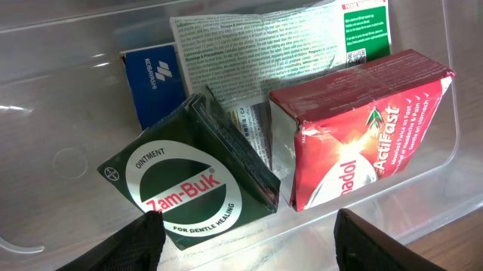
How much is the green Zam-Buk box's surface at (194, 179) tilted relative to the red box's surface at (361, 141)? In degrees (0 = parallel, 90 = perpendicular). 21 deg
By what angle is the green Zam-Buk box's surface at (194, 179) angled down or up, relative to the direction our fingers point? 0 deg
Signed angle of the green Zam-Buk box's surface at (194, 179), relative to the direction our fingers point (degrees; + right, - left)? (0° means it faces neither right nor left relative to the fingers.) -2
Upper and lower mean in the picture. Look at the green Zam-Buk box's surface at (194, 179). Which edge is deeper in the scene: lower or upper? lower
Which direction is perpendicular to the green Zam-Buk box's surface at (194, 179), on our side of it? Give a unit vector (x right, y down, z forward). (-0.04, 0.43, -0.90)
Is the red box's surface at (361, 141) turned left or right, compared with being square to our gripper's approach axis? right
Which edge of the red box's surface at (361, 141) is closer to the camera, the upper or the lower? upper
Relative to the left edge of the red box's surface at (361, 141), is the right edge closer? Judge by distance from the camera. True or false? false
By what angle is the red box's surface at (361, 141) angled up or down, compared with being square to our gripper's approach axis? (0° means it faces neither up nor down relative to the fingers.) 4 deg down
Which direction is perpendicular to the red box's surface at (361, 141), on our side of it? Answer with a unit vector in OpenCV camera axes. (0.32, 0.48, -0.82)
